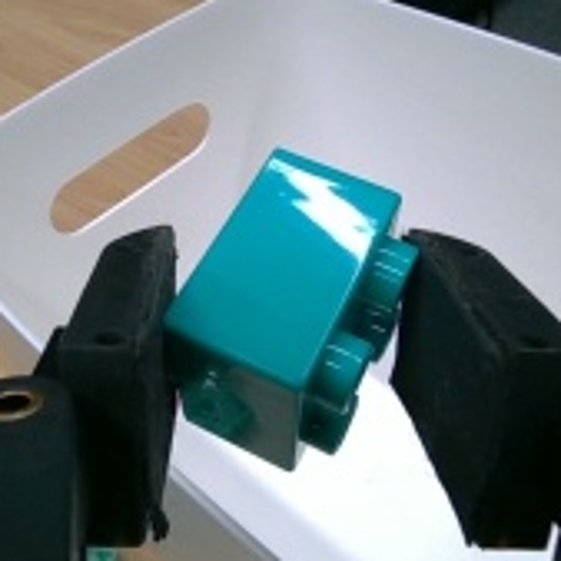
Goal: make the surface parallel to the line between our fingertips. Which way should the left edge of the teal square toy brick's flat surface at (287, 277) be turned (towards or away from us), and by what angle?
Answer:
Turn it towards us by 5°
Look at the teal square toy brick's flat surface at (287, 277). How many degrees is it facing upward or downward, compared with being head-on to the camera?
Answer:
Up by 31°
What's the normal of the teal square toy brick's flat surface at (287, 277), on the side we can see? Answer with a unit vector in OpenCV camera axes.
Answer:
(-0.02, -0.51, -0.86)
